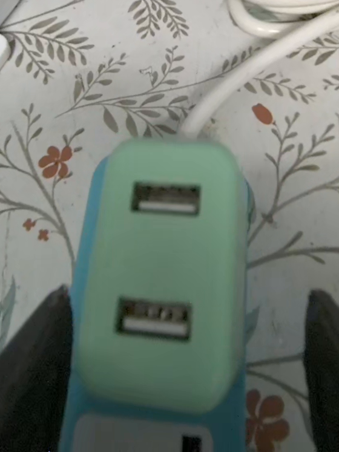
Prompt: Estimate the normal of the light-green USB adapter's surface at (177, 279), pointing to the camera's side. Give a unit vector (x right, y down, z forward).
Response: [-0.17, -0.13, -0.98]

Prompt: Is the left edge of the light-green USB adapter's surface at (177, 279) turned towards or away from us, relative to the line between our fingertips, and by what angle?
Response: away from us by 7°

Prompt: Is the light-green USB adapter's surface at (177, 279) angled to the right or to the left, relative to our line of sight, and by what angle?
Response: to the left by 9°

